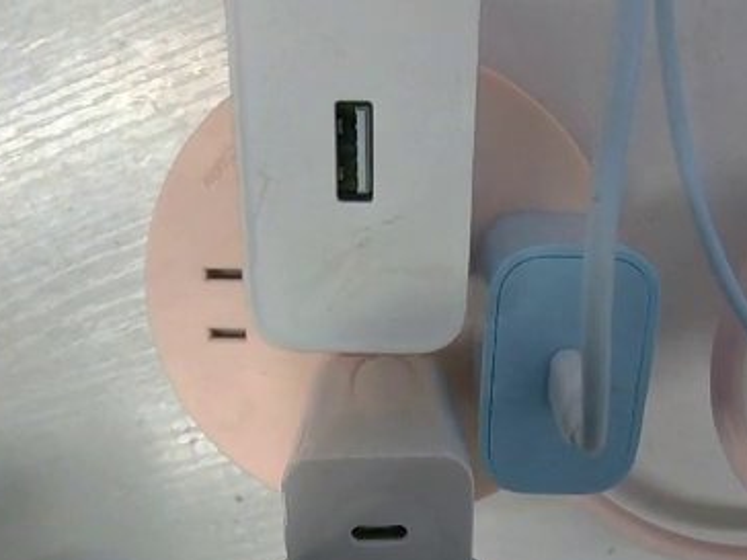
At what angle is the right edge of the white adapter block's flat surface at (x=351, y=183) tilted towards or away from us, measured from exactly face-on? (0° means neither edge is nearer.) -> towards by 5°
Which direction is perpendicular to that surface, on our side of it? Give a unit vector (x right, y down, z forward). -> x=-0.07, y=0.16, z=-0.98
